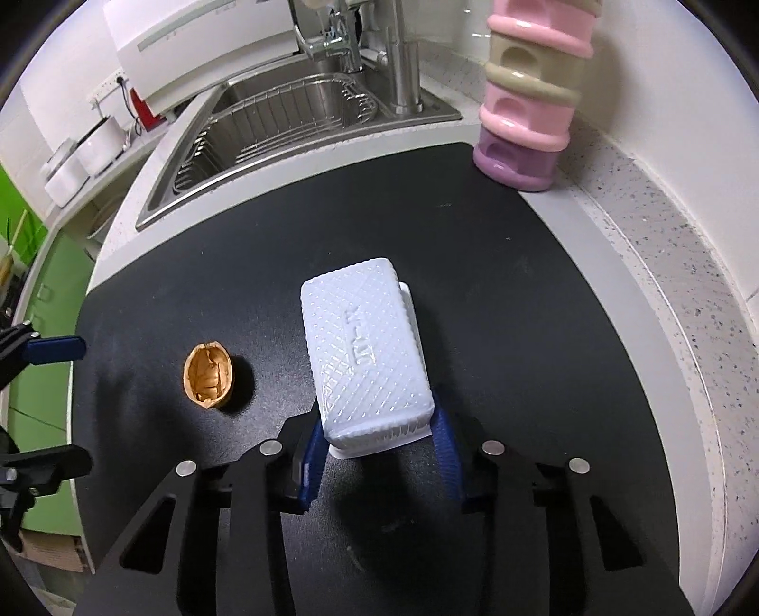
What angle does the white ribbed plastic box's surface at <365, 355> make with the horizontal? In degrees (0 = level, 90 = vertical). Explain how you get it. Normal (right, down, forward): (-0.10, -0.42, -0.90)
Up: (-0.10, -0.48, -0.87)
Result: 4°.
